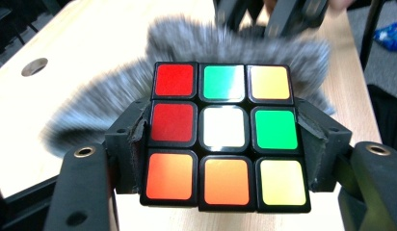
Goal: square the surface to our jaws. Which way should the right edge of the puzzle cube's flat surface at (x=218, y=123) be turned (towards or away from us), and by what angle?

0 degrees

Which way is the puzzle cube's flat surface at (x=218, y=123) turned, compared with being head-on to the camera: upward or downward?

Upward

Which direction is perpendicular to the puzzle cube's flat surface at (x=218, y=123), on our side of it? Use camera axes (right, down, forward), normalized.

[-0.02, -0.39, -0.92]

